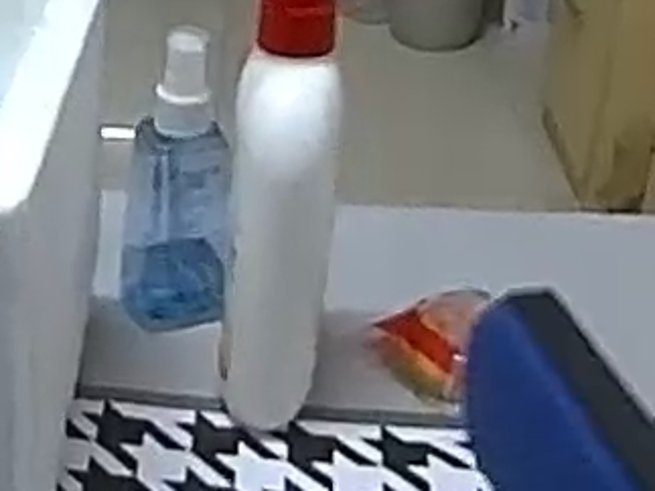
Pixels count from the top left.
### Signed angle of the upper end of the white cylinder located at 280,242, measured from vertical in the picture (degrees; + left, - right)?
-5

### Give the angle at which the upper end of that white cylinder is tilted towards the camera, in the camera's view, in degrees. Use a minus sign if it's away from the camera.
29

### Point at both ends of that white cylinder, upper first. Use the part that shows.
293,51 and 261,431

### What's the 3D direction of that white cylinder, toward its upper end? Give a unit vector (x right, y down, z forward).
[0.08, -0.88, -0.47]

